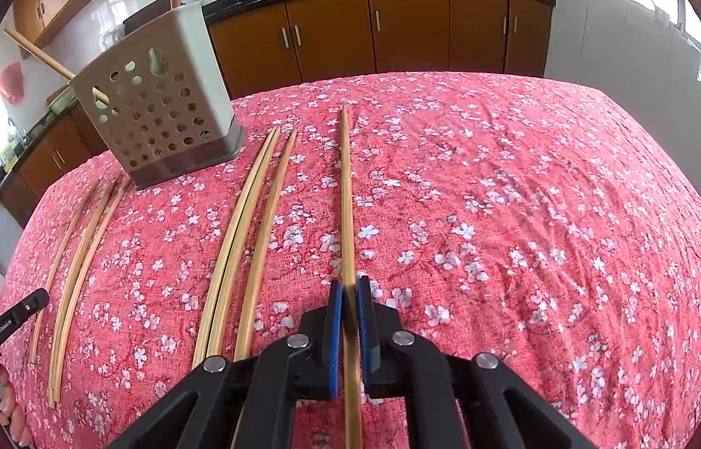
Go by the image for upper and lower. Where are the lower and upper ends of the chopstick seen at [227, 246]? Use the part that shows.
[196, 369] and [274, 126]

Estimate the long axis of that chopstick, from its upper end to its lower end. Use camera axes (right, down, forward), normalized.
[-0.02, 0.77, -0.63]

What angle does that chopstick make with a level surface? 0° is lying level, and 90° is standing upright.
0 degrees

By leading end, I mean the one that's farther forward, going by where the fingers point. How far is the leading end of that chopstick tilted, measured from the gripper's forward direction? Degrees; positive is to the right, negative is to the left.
1

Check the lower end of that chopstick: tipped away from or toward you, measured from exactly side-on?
toward

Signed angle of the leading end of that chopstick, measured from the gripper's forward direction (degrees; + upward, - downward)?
35

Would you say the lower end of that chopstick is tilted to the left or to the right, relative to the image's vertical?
left

